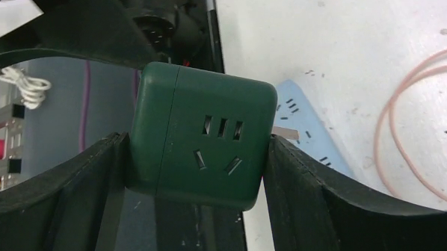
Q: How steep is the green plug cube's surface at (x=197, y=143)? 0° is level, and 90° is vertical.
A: 39°
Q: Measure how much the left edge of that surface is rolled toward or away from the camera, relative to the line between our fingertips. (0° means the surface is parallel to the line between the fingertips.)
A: 1° toward the camera
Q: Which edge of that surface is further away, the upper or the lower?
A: The lower edge
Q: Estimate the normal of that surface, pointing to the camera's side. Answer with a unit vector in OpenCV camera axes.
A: x=0.10, y=0.10, z=-0.99
